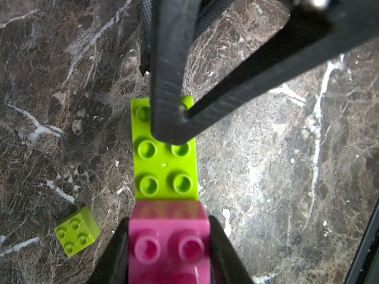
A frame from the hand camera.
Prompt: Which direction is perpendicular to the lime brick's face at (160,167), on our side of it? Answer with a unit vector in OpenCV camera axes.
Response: [0.07, 0.09, -0.99]

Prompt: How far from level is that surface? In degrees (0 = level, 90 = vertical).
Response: 2°

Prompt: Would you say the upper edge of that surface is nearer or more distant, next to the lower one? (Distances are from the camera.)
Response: nearer

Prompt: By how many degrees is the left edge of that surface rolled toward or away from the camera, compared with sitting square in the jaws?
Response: 3° away

